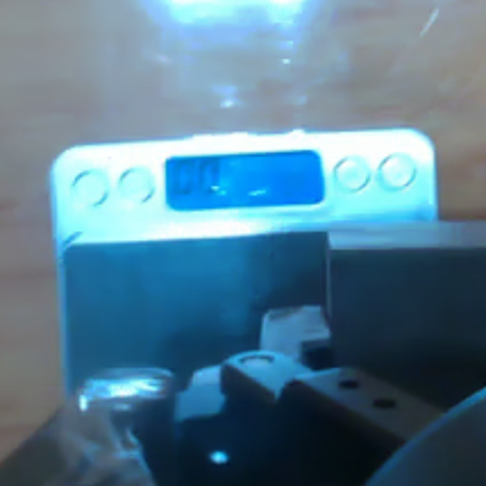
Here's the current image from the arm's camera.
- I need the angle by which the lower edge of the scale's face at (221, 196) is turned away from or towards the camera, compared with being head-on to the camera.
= 0°
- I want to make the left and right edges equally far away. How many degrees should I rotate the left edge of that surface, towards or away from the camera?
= Turn it towards the camera by 3°
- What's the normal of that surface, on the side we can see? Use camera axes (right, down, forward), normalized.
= (-0.02, 0.04, -1.00)
